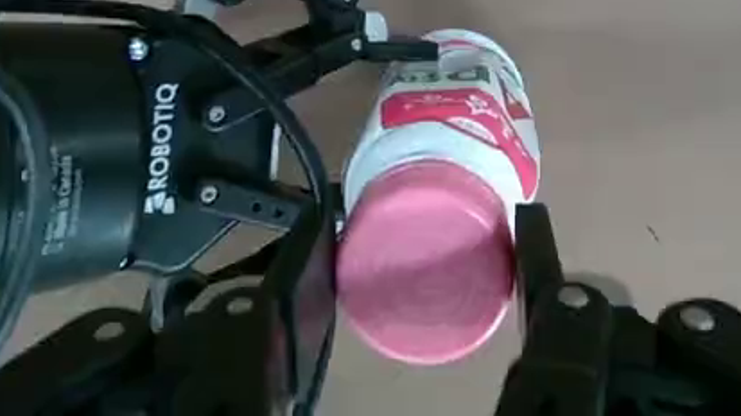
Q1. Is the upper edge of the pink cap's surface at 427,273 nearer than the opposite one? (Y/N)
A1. Y

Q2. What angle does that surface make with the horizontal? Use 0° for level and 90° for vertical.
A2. 8°

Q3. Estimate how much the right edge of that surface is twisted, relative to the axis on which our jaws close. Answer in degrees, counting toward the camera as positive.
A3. 0

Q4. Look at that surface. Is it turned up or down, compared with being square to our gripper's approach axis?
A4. Up

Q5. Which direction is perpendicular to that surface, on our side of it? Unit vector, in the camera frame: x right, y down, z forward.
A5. x=-0.14, y=0.28, z=-0.95

